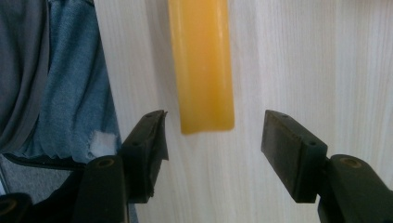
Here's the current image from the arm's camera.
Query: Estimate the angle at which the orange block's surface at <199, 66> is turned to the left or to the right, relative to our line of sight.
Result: right by 4 deg
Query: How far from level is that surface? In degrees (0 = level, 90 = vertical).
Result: 4 deg
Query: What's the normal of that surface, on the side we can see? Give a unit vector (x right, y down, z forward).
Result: [0.05, 0.18, -0.98]
